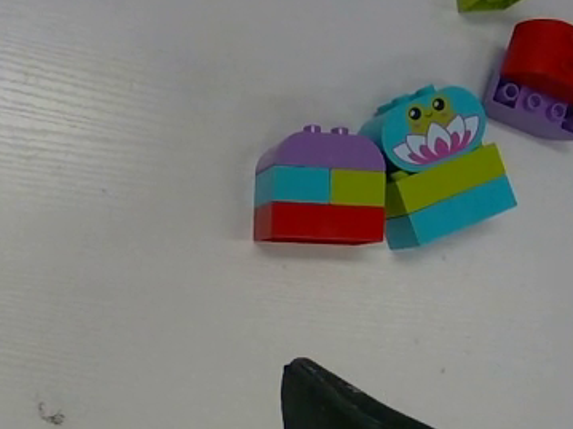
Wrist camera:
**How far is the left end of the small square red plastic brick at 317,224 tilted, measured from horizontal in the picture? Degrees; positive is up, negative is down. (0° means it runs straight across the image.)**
2

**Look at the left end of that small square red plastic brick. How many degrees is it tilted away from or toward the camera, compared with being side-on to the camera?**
Toward the camera by 23°.

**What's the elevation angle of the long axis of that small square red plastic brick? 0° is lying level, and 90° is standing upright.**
1°.

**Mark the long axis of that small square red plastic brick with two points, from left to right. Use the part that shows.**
254,222 and 384,226

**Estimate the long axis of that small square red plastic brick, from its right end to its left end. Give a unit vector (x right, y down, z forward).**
[-0.94, -0.04, -0.34]

